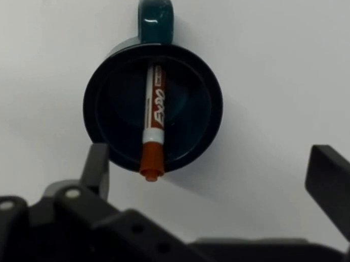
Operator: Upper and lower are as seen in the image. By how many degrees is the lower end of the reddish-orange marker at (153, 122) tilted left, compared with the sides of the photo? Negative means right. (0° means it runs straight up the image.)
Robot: 3
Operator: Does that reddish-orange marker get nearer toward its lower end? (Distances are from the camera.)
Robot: yes
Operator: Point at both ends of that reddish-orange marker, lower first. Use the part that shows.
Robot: (150, 181) and (156, 64)
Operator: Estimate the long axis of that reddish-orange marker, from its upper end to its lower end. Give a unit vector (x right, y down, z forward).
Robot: [-0.02, 0.89, -0.46]
